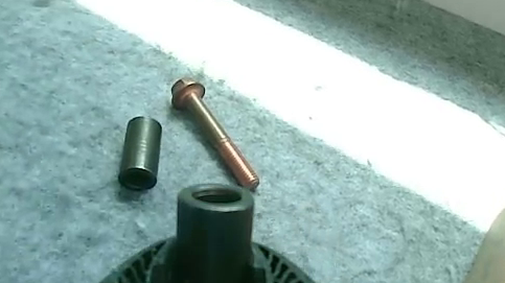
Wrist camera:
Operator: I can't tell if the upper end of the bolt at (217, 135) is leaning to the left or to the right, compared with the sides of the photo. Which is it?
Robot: left
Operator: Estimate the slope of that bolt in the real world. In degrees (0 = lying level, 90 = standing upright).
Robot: 4°
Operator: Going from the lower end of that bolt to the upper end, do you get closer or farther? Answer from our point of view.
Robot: farther
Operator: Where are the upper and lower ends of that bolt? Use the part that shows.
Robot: (177, 80) and (255, 188)
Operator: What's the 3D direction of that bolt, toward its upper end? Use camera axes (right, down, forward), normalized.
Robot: [-0.54, -0.71, 0.45]
